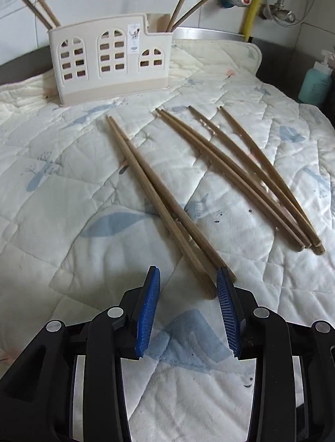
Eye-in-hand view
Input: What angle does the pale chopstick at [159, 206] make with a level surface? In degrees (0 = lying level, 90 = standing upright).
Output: 1°.
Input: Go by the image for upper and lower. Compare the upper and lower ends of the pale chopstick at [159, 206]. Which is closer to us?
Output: Lower.
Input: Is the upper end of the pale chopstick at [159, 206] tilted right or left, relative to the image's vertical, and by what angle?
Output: Left by 31°.
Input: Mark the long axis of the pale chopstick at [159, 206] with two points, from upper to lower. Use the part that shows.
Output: [107, 116] and [215, 295]
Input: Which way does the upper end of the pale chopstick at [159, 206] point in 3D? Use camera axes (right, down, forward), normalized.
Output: (-0.46, -0.75, 0.47)
